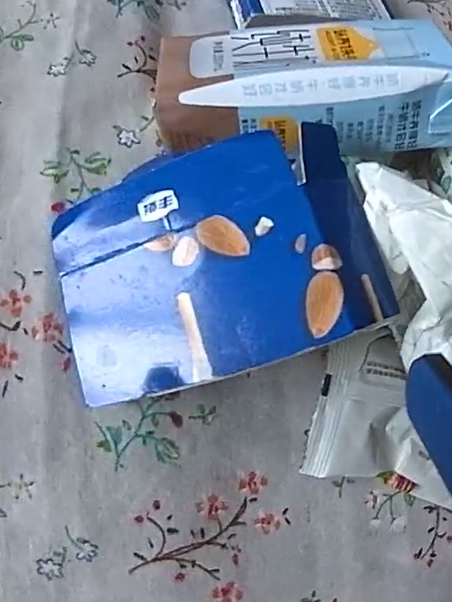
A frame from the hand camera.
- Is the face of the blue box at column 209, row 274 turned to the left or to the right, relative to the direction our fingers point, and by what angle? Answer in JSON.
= {"direction": "left", "degrees": 23}
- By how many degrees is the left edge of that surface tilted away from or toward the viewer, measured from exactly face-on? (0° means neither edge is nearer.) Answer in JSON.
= {"direction": "away", "degrees": 19}
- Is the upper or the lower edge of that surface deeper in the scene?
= Upper
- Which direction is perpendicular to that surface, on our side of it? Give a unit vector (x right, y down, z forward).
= [-0.28, -0.08, -0.96]
